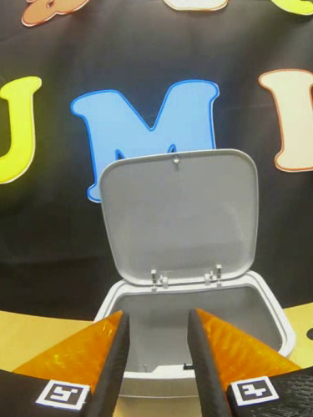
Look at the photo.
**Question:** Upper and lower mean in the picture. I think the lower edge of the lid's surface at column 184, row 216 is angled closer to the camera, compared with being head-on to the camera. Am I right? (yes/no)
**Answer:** no

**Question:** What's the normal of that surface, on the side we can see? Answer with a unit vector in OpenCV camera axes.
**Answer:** [-0.05, 0.37, -0.93]

